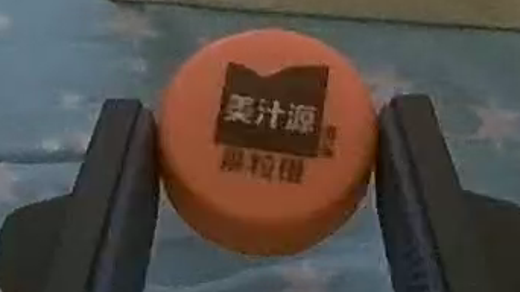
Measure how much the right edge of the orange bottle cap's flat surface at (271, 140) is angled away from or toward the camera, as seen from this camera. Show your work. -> Normal (right, down, forward): [0.01, -0.41, -0.91]
Result: 1 deg away from the camera
